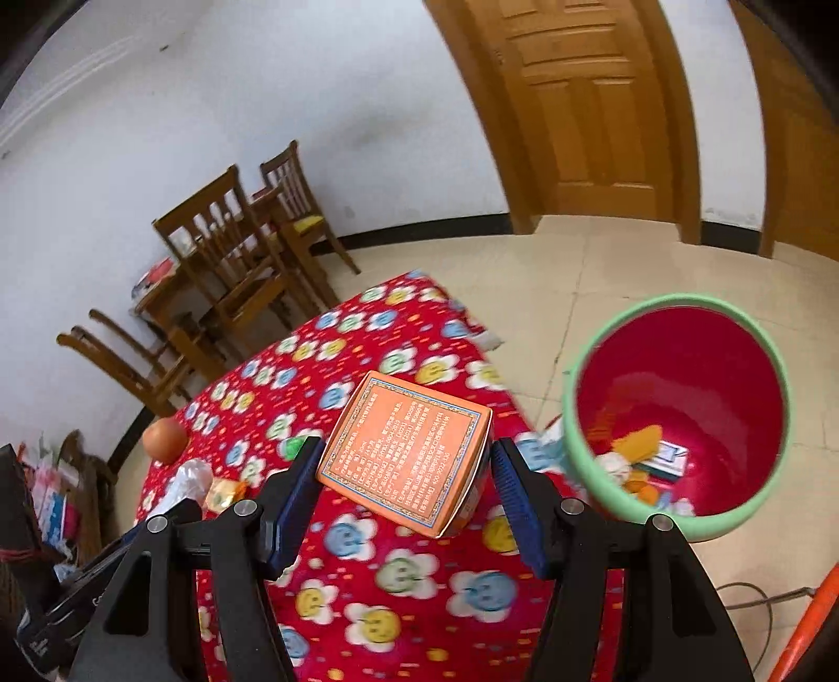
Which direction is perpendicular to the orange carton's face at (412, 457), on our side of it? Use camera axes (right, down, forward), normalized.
(-0.15, -0.56, -0.81)
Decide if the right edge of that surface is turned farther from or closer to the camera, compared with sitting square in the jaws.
Closer to the camera.
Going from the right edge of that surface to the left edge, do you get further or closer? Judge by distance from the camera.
Further.
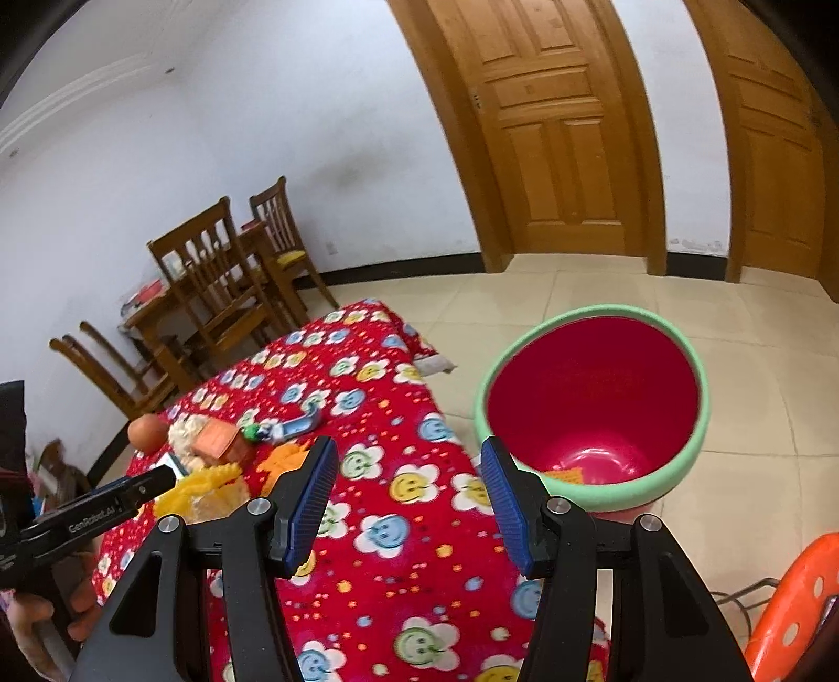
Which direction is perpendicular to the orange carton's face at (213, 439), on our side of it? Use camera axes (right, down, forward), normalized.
(-0.02, -0.79, -0.61)
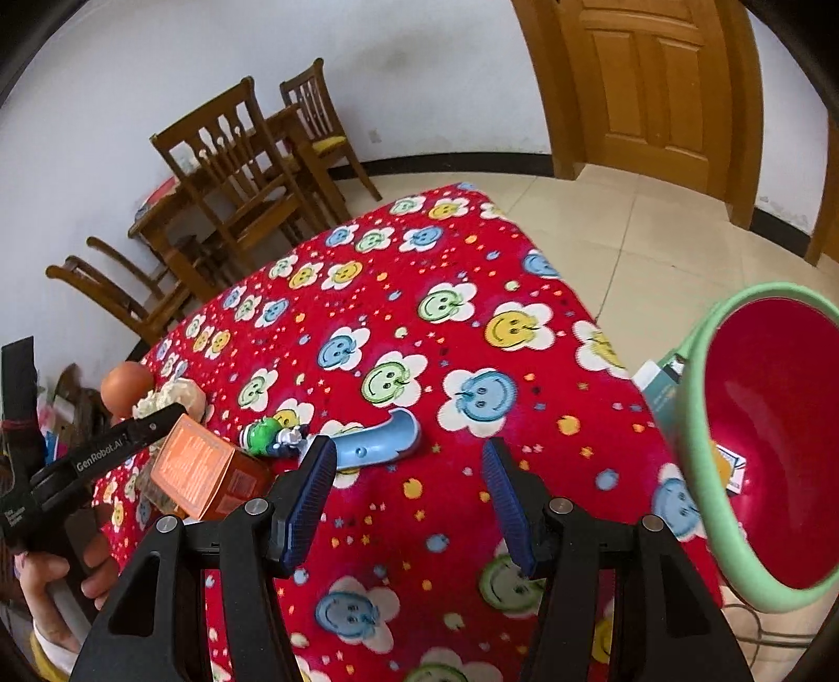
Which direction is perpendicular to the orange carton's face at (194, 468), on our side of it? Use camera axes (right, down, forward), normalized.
(-0.03, -0.57, -0.82)
